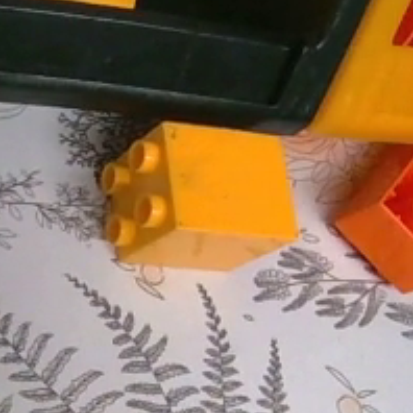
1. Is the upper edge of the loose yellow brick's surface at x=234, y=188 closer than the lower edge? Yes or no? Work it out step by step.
Normal (right, down, forward): (0.55, -0.34, -0.76)
Result: No.
